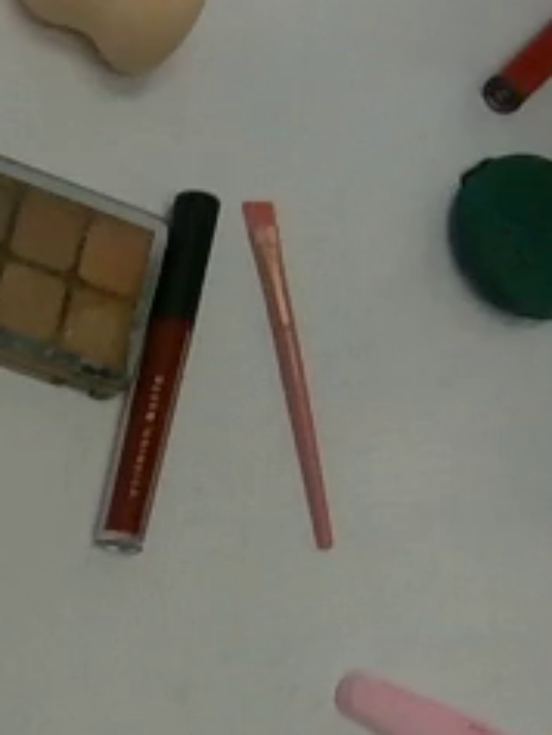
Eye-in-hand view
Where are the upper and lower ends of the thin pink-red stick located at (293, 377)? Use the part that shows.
(258, 199) and (326, 550)
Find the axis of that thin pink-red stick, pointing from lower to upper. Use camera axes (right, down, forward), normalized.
(-0.22, -0.97, 0.13)
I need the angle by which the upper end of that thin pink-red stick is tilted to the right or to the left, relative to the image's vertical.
to the left by 11°
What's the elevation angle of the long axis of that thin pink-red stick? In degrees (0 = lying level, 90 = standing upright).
0°
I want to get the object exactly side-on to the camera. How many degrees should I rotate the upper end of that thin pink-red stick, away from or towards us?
turn it towards us by 7°
